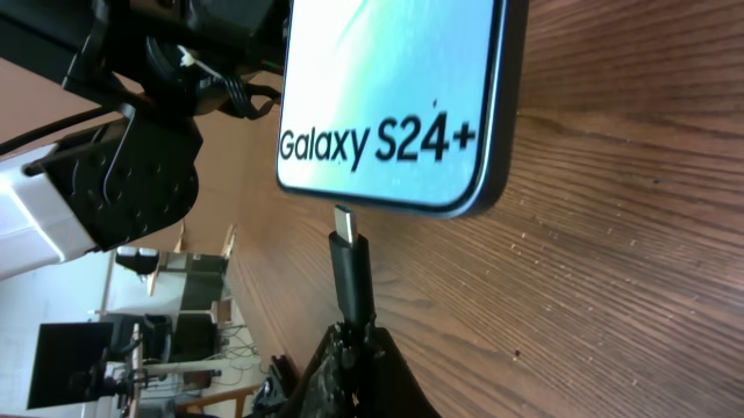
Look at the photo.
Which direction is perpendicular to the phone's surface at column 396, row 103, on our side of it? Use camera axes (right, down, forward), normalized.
x=-0.73, y=-0.04, z=-0.68
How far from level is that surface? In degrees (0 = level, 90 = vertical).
11°
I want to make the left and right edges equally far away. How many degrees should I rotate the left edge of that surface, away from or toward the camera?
turn it toward the camera by 45°
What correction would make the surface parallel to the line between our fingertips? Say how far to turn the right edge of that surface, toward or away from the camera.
turn it away from the camera by 47°
